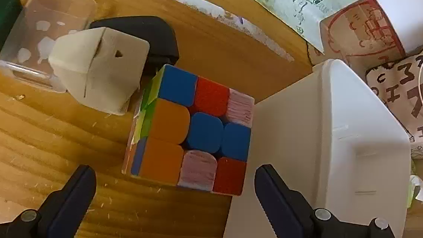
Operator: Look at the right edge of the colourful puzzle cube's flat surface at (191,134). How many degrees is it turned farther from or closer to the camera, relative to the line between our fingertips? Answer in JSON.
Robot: {"direction": "farther", "degrees": 19}
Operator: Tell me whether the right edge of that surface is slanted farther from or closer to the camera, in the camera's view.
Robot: farther
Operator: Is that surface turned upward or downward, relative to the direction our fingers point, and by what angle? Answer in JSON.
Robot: {"direction": "up", "degrees": 29}
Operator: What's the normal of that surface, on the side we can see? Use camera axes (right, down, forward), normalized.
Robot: x=0.49, y=-0.17, z=-0.86
